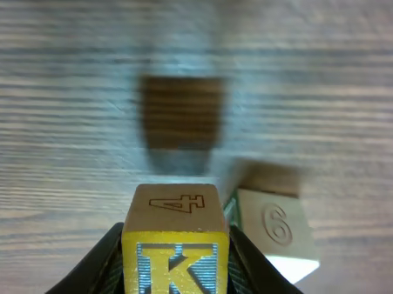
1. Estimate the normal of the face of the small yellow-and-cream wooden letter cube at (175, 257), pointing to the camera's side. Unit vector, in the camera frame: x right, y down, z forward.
[0.07, 0.29, -0.96]
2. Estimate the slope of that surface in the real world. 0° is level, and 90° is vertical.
30°.
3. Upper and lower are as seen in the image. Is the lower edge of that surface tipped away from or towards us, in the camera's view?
Away.
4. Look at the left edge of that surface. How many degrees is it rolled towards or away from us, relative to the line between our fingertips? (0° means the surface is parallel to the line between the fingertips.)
Towards by 1°.
